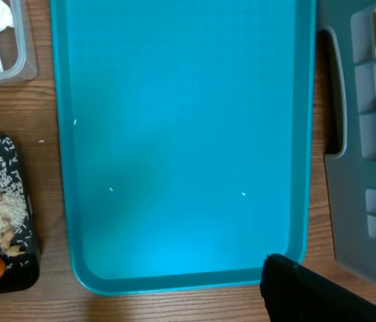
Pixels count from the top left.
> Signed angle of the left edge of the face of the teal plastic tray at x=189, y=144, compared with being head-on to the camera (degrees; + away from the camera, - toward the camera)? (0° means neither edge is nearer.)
-15
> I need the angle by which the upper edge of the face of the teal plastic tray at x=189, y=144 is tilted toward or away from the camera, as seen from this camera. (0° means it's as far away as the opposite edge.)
5 degrees toward
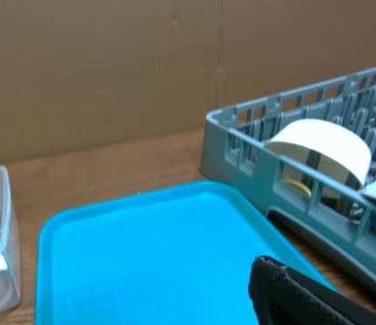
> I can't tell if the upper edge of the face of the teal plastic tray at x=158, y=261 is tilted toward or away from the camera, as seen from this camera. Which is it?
away
